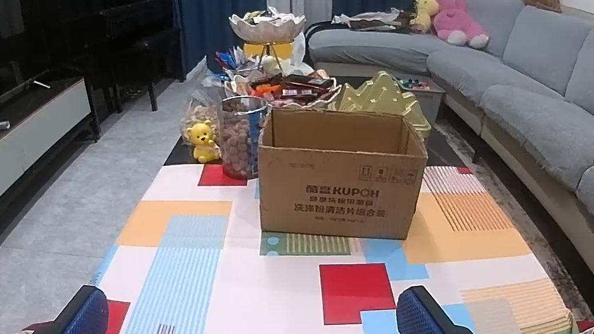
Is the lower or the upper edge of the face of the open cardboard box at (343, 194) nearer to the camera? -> Upper
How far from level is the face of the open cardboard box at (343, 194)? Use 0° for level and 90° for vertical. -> 88 degrees
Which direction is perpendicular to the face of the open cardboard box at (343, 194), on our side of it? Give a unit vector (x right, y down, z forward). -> (-0.08, 0.53, -0.84)
